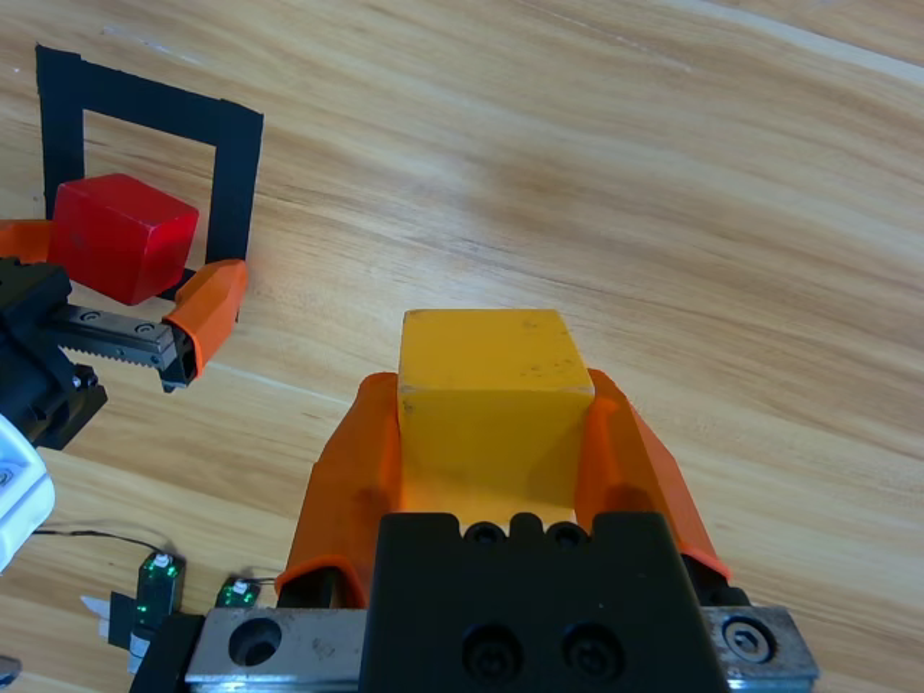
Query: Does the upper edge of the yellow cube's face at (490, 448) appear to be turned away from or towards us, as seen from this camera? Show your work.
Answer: Normal (right, down, forward): (0.02, 0.49, -0.87)
Result: Towards.
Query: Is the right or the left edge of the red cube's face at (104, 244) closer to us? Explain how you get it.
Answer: Normal (right, down, forward): (-0.13, 0.37, -0.92)
Result: Right.
